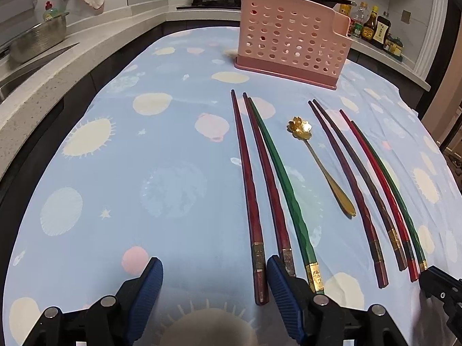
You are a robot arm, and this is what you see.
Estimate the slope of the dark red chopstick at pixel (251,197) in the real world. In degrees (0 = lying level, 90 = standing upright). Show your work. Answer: Ends: lower (262,305); upper (232,90)
Axis, upper to lower (right, down, forward): [0.07, 0.77, -0.64]
Up: [0.09, -0.64, -0.76]
Result: 0 deg.
